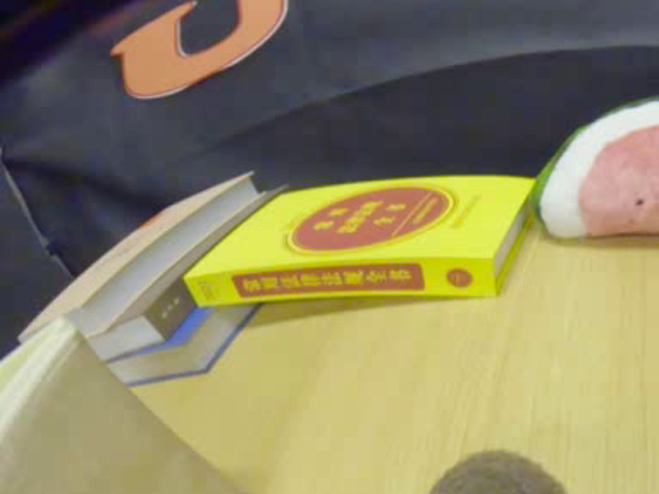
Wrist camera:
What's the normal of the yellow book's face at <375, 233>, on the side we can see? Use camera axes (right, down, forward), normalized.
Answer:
(-0.25, -0.85, -0.46)
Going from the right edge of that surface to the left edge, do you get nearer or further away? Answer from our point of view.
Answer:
further away
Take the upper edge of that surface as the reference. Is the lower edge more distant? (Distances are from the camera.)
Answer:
nope
